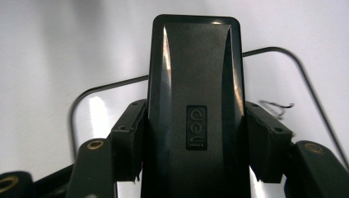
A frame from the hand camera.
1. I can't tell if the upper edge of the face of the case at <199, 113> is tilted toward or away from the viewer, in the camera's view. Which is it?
Away
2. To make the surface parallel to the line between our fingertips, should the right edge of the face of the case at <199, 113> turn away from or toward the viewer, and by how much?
Turn it away from the viewer by 1 degree
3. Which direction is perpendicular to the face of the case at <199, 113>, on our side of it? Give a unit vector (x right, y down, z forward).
[-0.01, -0.23, -0.97]
